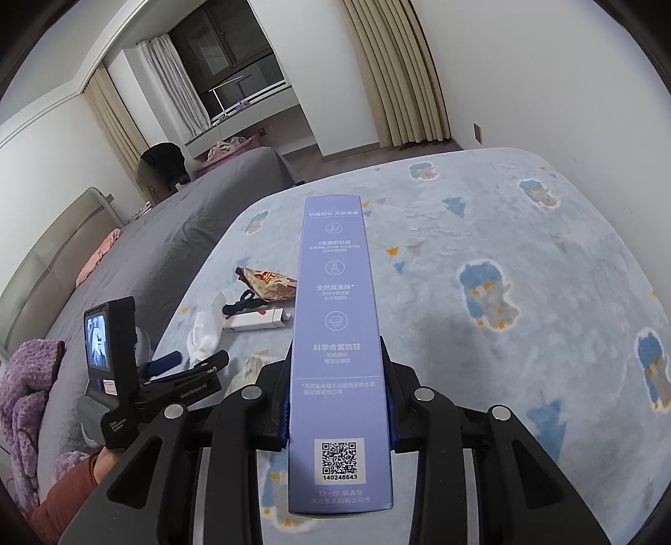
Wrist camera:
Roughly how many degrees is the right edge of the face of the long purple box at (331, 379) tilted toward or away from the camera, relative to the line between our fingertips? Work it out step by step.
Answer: Normal (right, down, forward): x=-0.02, y=-0.66, z=-0.75
Line between the fingertips: x=1.00, y=0.00, z=0.00
Result: 1° toward the camera
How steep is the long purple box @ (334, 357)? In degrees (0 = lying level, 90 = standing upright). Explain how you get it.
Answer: Ends: lower (341, 516); upper (329, 195)
Axis, upper to lower (right, down, forward): x=0.03, y=0.75, z=-0.66
Up: x=-0.33, y=-0.69, z=-0.64
Result: 7°
